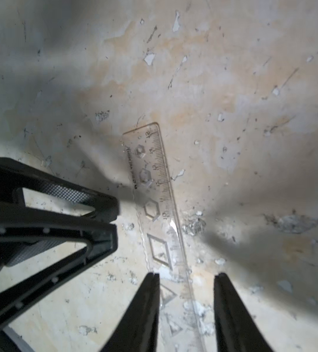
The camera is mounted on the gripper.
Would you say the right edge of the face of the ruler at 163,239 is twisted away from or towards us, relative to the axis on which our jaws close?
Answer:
towards
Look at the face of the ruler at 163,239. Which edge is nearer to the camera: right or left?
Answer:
right
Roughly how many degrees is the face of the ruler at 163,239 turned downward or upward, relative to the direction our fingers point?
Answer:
up by 19 degrees
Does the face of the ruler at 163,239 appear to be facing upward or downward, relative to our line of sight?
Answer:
down
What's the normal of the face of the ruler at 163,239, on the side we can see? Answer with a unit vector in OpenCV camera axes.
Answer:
x=-0.53, y=0.13, z=-0.84
